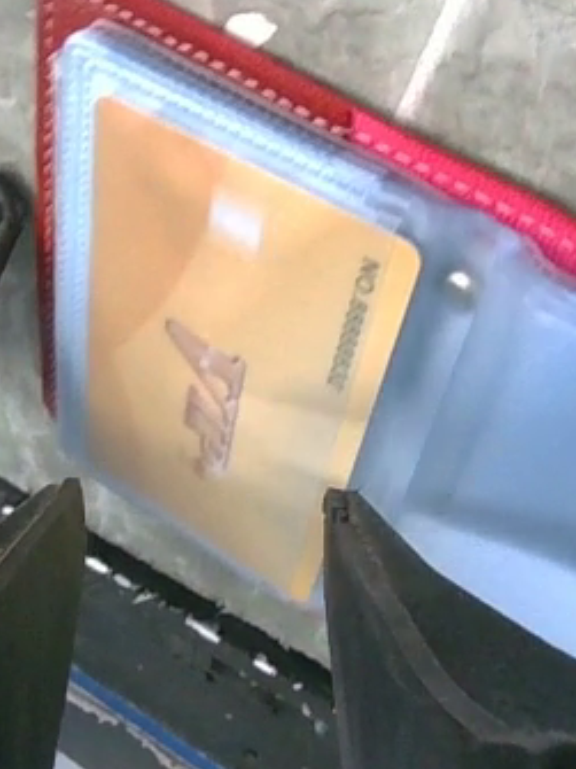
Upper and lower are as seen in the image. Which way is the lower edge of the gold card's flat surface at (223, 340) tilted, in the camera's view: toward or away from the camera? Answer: Away
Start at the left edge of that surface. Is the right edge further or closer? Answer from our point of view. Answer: Closer
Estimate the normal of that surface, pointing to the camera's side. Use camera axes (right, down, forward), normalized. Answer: (-0.57, 0.49, -0.66)
